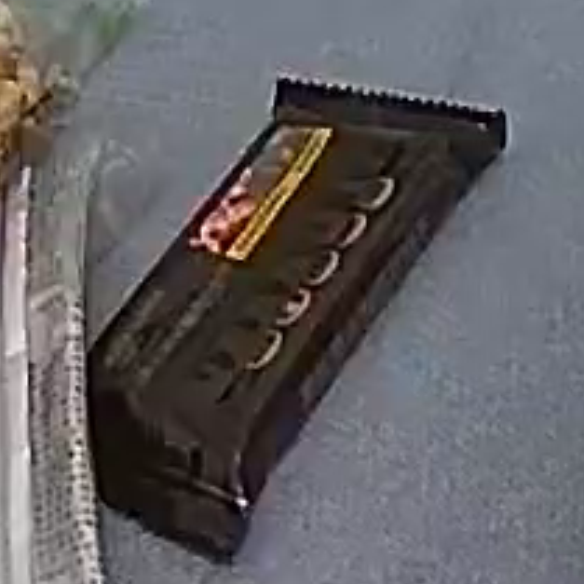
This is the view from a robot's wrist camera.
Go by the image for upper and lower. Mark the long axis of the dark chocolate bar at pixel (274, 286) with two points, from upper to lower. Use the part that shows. (440, 65) and (118, 514)
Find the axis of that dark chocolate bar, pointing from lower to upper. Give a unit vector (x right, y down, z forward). x=0.44, y=-0.59, z=0.68
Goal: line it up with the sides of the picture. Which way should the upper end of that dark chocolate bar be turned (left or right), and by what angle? turn it left by 36°
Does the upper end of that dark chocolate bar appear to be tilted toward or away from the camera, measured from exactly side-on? away from the camera
